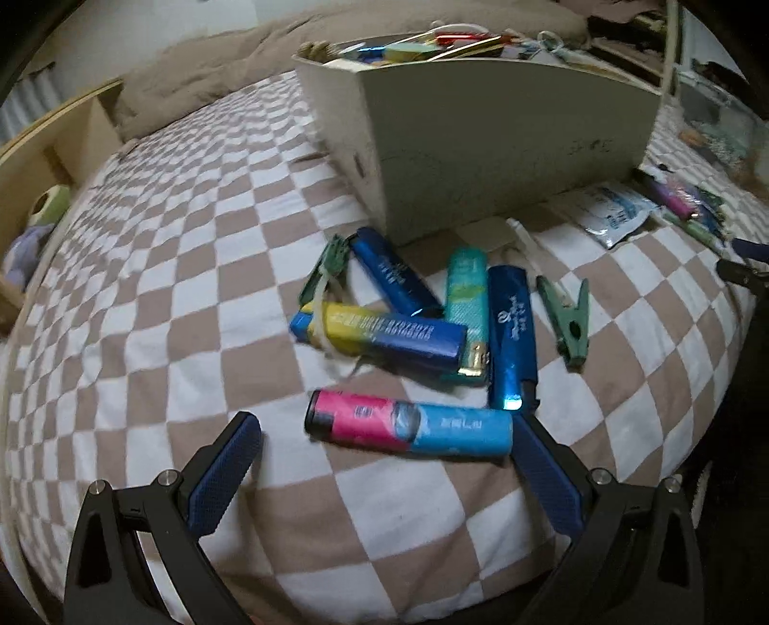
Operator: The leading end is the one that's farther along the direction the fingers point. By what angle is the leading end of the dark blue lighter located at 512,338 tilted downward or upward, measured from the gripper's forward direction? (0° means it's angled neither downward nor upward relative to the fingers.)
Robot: upward by 44°
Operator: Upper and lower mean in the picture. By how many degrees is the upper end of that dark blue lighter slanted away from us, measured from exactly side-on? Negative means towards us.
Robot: 34
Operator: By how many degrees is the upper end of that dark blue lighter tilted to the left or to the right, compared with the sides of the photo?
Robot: to the left by 1°
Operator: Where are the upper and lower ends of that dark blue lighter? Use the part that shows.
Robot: 508,264 and 510,412
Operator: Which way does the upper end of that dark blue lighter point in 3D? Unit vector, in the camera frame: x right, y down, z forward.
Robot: x=0.22, y=-0.80, z=0.56
